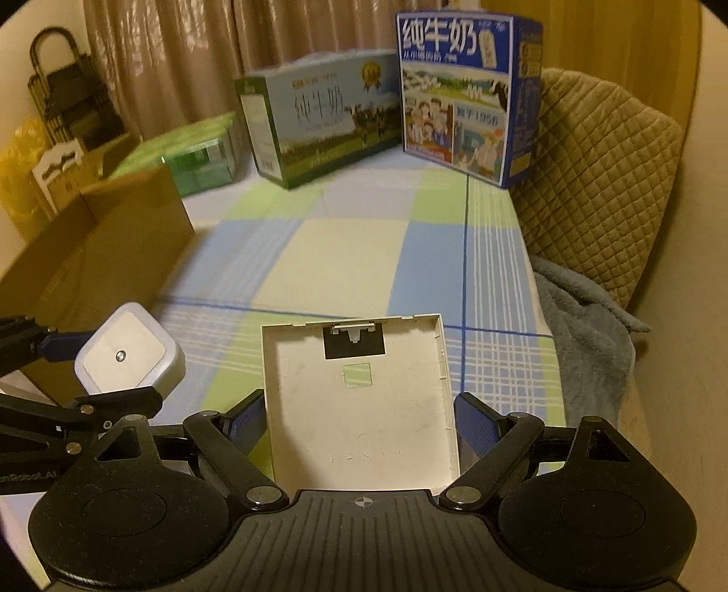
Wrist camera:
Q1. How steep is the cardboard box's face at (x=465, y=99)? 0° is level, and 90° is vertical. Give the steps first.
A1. Normal (right, down, forward): x=-0.75, y=0.51, z=-0.42
Up: x=-0.09, y=-0.70, z=-0.71
Result: 90°

